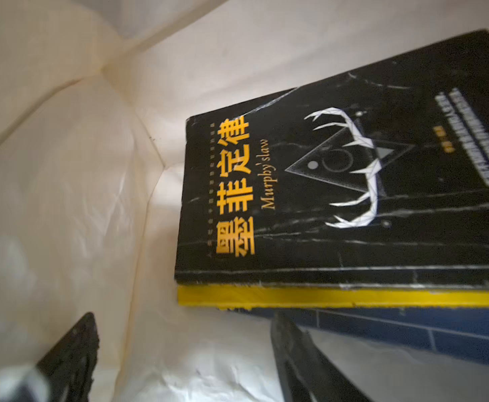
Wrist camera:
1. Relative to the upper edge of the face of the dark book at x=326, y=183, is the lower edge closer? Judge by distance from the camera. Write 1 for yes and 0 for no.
1
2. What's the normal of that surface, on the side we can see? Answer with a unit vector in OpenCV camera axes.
x=-0.22, y=-0.39, z=-0.89
